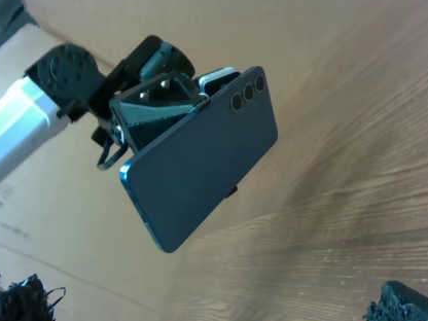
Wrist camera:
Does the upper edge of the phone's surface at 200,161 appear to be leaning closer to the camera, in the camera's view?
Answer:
Yep
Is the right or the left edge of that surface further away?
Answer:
Right
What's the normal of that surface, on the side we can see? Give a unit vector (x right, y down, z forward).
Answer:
x=0.75, y=0.13, z=-0.65
